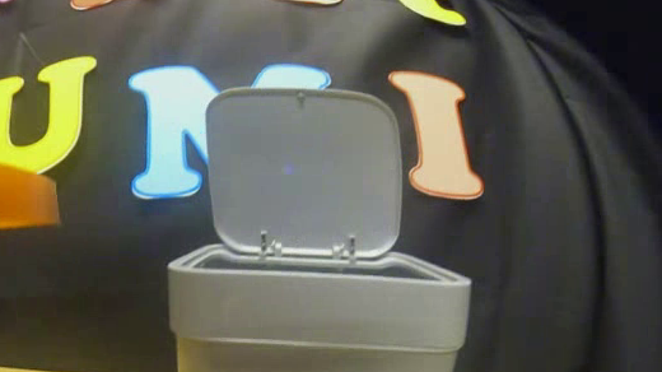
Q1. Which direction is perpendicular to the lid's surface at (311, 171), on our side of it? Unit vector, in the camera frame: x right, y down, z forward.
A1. (0.17, -0.02, -0.99)

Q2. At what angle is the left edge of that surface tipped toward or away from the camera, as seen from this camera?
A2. 7° toward

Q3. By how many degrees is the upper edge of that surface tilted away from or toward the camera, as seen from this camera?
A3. 3° away

